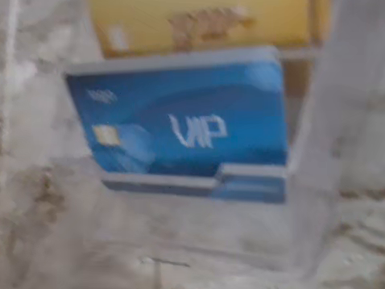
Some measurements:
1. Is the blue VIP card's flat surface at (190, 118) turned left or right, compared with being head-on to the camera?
left
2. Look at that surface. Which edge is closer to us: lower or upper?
upper
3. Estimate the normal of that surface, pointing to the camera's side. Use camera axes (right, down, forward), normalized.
[-0.41, 0.61, -0.68]
